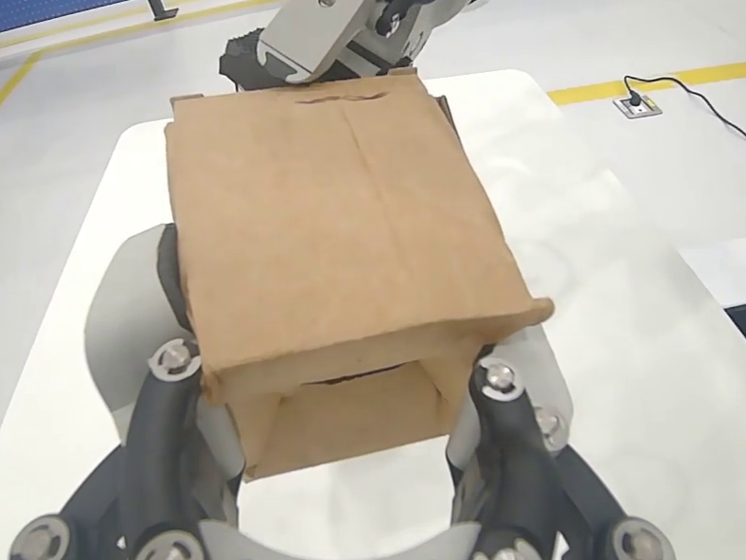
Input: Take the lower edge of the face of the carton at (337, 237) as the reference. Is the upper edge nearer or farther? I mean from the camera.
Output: Farther
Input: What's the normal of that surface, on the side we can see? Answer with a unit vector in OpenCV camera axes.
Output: [0.10, -0.50, -0.86]
